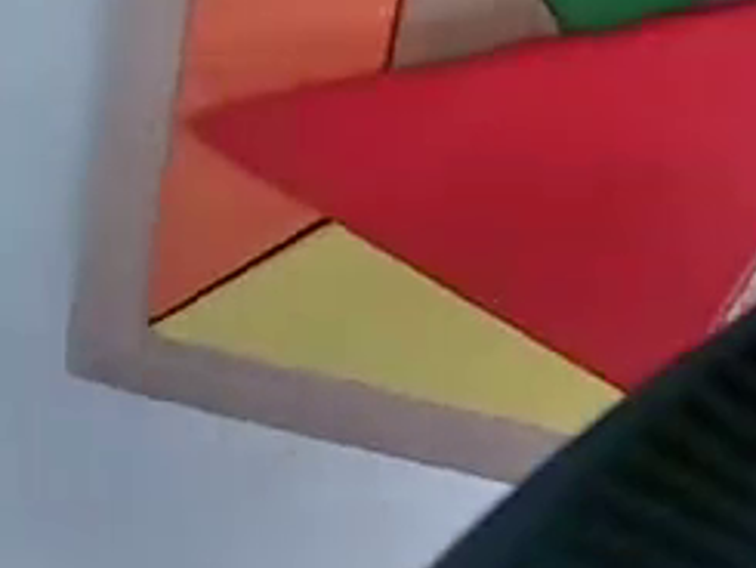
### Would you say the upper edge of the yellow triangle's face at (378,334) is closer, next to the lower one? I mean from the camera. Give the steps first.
Normal (right, down, forward): x=-0.41, y=0.44, z=-0.79
Result: yes

